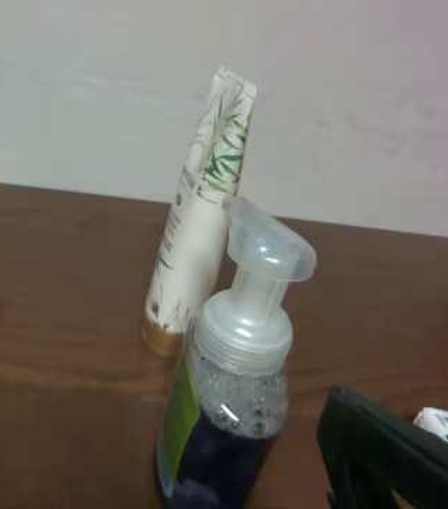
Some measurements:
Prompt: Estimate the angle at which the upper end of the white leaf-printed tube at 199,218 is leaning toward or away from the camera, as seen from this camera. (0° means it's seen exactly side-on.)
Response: Toward by 23°

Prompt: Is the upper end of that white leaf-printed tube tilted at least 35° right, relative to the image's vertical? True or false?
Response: False

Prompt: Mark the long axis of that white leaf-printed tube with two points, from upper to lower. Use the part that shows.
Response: 242,71 and 159,354

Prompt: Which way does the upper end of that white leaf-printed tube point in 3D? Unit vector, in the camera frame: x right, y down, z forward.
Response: x=0.28, y=-0.87, z=-0.41

